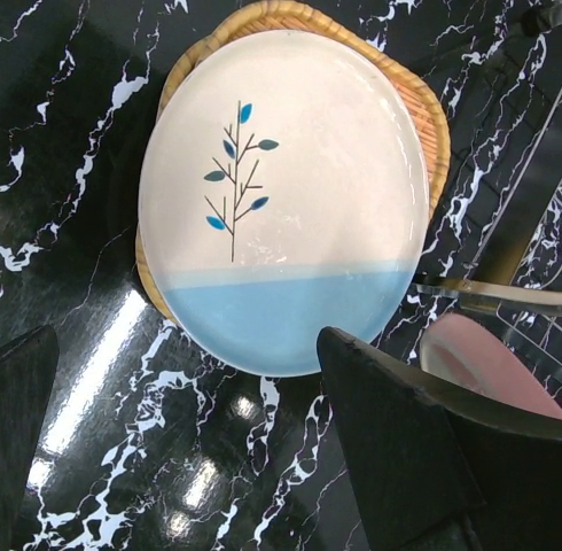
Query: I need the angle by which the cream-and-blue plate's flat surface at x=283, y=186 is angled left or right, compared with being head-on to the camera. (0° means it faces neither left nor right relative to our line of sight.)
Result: right by 30 deg
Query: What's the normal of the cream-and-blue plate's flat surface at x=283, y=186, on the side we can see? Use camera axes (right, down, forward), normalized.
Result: x=0.50, y=0.14, z=-0.85
